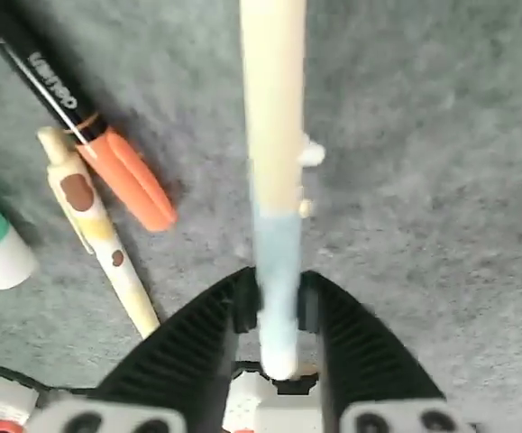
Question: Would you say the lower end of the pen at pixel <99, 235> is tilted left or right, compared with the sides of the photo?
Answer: Right

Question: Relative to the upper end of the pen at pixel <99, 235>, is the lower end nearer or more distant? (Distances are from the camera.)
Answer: More distant

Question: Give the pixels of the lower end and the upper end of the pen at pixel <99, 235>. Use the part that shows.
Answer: <152, 333> and <41, 128>

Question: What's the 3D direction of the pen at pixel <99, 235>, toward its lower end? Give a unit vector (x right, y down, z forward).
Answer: [0.06, 0.69, 0.72]

